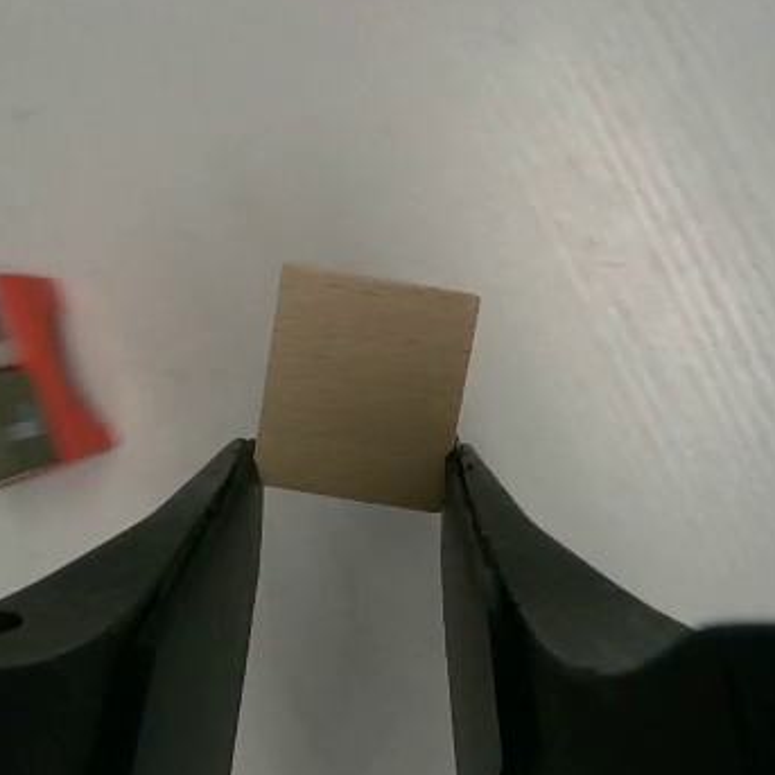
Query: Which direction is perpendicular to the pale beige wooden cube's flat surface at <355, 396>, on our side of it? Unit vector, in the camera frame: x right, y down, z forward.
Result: [0.00, 0.16, -0.99]
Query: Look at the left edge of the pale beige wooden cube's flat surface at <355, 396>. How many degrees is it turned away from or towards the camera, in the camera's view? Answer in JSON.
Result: {"direction": "away", "degrees": 2}
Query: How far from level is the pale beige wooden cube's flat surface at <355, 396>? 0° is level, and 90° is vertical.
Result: 10°.
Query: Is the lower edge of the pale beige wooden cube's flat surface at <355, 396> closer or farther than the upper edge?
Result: Farther.
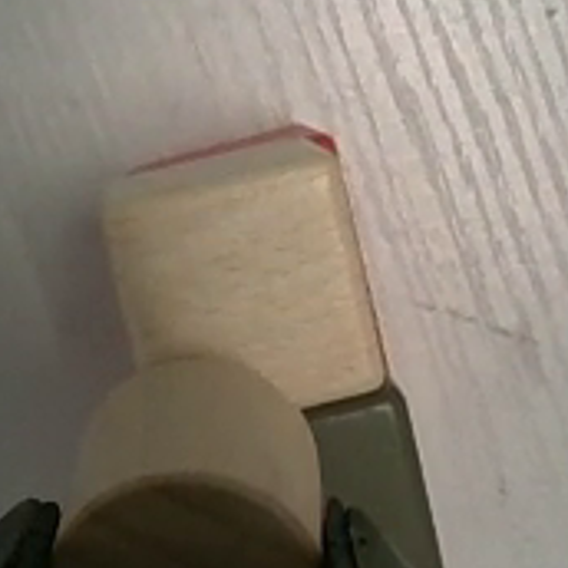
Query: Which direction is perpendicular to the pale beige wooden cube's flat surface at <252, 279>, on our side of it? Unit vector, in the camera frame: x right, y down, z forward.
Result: [0.13, 0.16, -0.98]
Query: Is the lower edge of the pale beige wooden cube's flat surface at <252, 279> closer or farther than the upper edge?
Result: Farther.
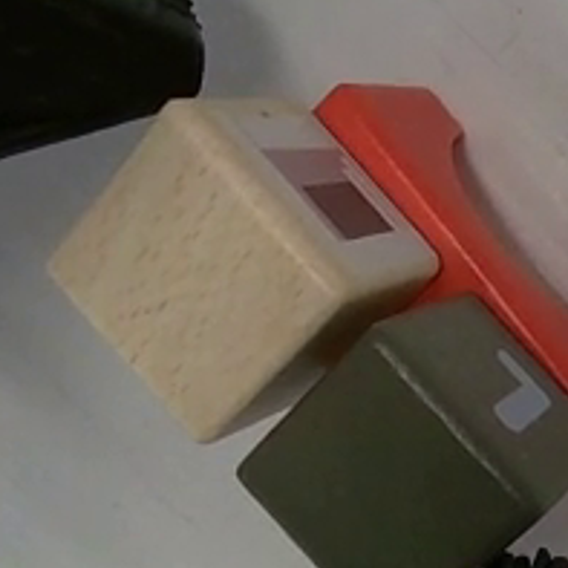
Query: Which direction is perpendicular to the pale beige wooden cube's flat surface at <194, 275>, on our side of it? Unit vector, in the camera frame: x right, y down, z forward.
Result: [-0.49, 0.14, -0.86]
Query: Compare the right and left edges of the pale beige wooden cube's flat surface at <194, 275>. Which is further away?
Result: Left.
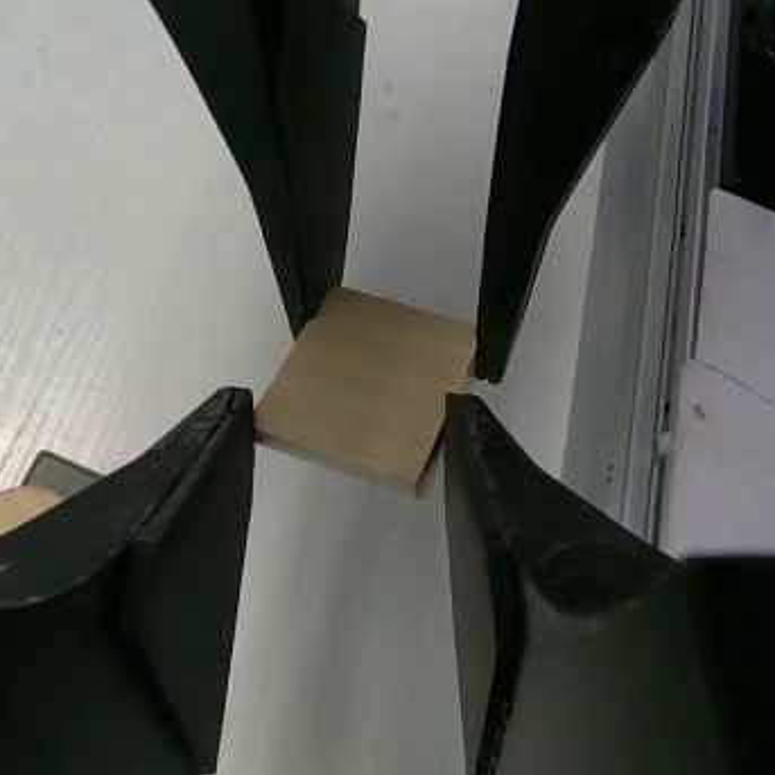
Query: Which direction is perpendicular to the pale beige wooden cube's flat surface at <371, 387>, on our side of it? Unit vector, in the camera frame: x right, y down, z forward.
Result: [-0.02, -0.53, -0.85]
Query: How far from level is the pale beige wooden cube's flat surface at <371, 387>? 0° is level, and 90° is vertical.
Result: 21°.
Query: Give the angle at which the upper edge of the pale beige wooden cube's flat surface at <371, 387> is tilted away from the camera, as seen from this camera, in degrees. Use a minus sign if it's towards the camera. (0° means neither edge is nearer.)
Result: 32
